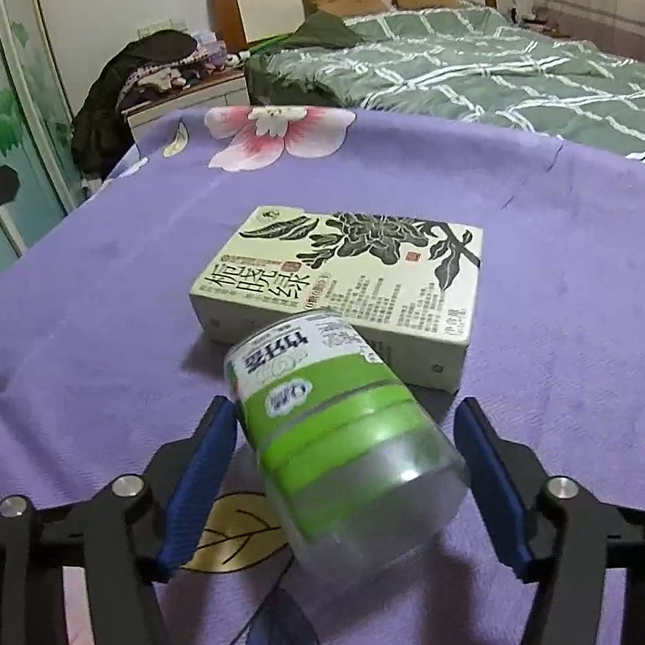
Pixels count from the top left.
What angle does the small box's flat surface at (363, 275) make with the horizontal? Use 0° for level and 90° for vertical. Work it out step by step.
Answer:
Normal (right, down, forward): x=-0.14, y=-0.67, z=-0.73
Up: x=-0.14, y=-0.67, z=-0.73
Result: 0°
